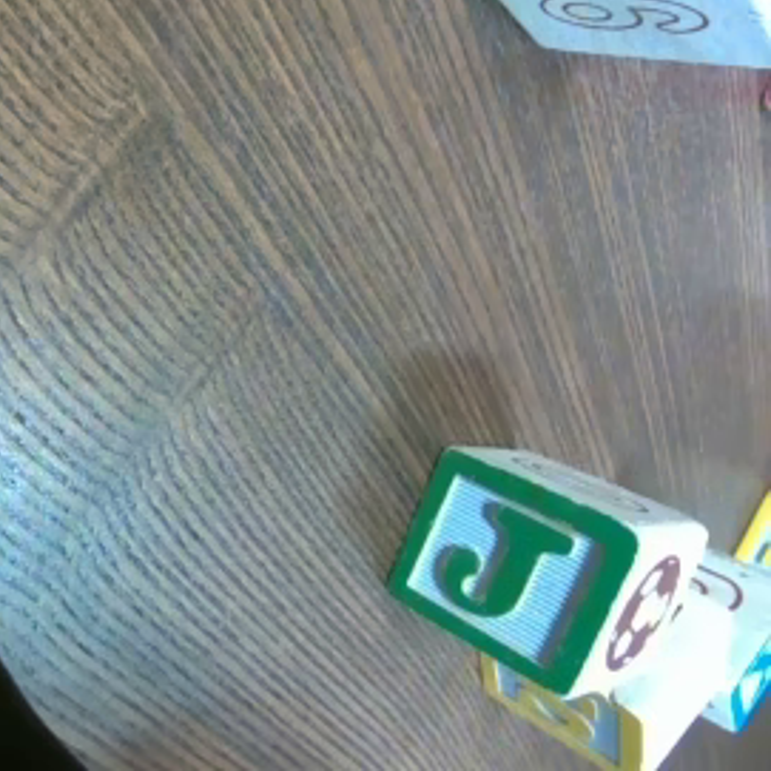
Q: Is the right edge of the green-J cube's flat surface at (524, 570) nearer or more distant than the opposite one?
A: Nearer
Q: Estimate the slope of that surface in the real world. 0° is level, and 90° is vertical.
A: 90°
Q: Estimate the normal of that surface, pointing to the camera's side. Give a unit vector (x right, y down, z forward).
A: [-0.44, -0.05, -0.89]
